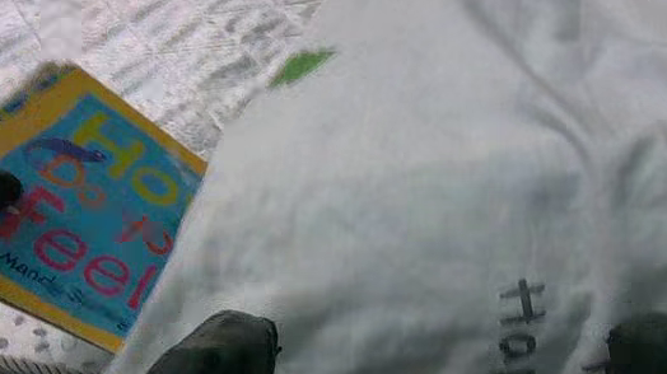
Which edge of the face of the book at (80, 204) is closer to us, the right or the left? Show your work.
Normal (right, down, forward): [0.54, -0.50, -0.68]
Result: The left edge.

